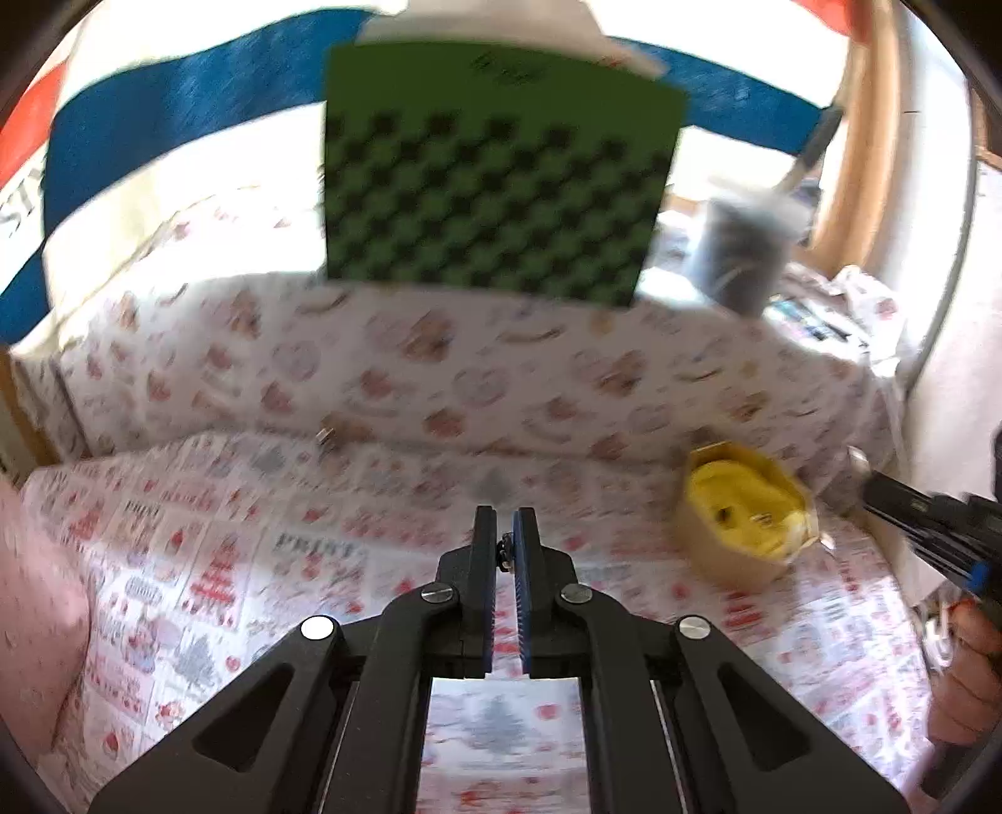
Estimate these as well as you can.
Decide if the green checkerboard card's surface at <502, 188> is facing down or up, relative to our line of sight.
down

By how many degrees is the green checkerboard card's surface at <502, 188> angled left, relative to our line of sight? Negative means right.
-2

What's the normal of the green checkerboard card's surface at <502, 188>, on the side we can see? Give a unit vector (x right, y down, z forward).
x=0.03, y=0.67, z=-0.74

